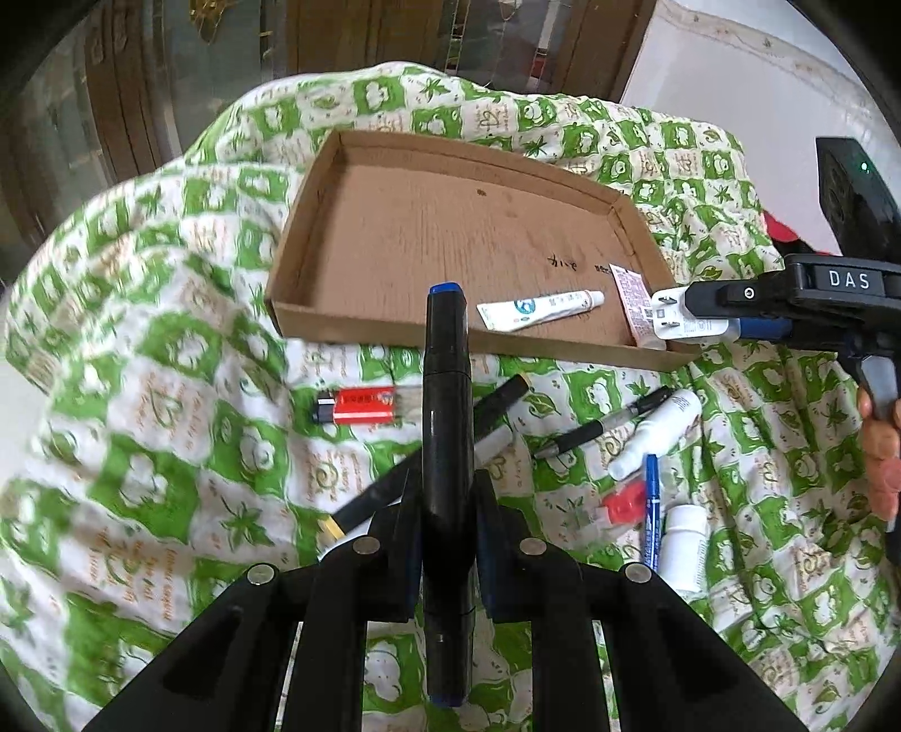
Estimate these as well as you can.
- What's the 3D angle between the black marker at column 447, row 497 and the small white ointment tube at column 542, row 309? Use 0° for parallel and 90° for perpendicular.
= 71 degrees.
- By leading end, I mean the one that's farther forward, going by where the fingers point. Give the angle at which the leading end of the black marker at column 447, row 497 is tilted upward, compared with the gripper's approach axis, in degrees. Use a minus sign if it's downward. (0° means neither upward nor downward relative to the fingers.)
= 55
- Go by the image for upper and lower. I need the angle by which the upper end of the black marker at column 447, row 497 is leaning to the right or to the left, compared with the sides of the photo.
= 0 degrees.
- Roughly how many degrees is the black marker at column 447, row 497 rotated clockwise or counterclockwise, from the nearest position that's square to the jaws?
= 1 degree counterclockwise.
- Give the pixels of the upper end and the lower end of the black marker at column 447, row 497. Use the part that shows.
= column 445, row 282 and column 448, row 706
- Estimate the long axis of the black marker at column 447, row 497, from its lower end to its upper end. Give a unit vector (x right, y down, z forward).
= [-0.01, -0.92, 0.38]
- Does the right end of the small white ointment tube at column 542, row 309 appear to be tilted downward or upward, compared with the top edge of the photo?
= Upward.
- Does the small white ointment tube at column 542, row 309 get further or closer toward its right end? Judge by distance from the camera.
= Further.
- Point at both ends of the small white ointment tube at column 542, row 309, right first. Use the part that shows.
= column 604, row 297 and column 480, row 323
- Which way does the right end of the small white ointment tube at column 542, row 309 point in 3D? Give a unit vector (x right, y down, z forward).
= [0.93, -0.26, 0.26]
